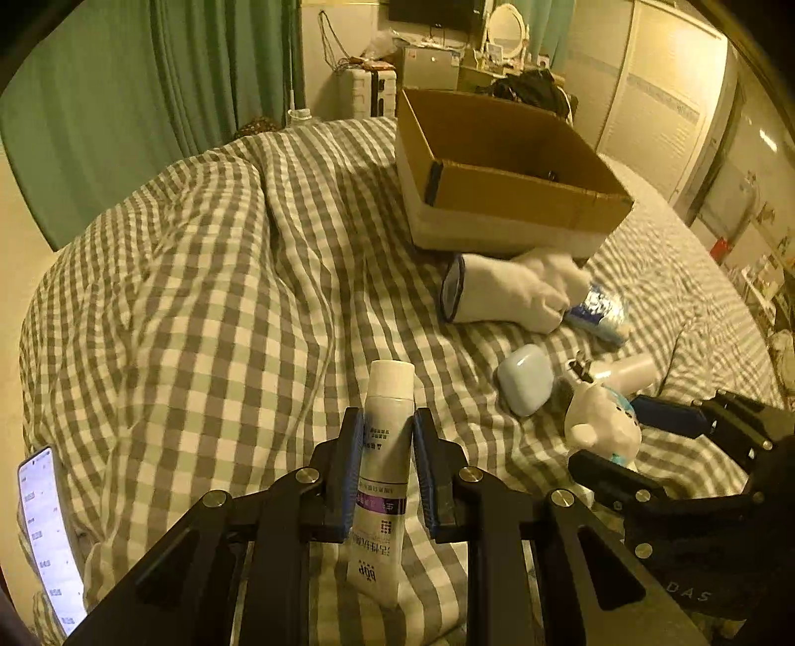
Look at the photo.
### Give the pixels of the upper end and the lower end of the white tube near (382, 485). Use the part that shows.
(395, 360) and (369, 605)

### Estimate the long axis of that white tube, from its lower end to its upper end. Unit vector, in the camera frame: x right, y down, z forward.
x=0.09, y=-0.97, z=0.23

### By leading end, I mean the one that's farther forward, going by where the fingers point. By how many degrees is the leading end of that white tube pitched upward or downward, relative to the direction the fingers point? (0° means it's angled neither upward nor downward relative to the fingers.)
65 degrees upward

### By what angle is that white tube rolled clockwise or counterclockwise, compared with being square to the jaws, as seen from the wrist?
6 degrees clockwise

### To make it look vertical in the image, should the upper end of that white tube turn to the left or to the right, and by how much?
turn it 6 degrees to the left

